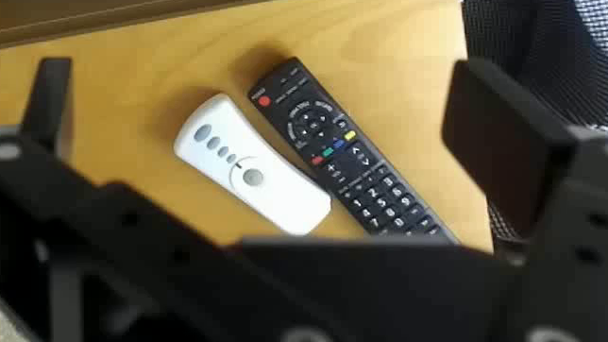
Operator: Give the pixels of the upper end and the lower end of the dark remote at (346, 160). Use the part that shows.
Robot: (264, 75) and (438, 256)
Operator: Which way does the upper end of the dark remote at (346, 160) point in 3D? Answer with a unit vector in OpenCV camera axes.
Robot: (-0.65, -0.67, -0.36)
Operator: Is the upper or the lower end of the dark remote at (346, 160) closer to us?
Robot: upper
